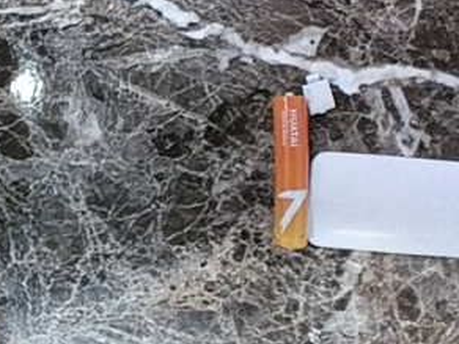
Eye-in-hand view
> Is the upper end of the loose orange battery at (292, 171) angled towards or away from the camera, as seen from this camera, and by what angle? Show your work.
Ends: upper (291, 94); lower (289, 248)
Axis, lower to upper (right, down, forward): [0.01, -1.00, -0.02]
Result: towards the camera by 1°
